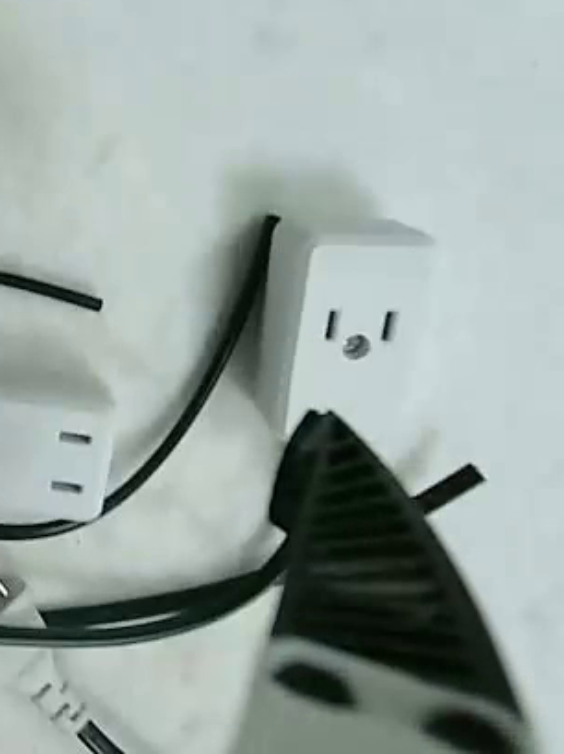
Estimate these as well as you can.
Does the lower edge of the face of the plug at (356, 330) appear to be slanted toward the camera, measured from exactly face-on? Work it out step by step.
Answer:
Normal (right, down, forward): x=0.29, y=0.39, z=-0.87
Result: No.
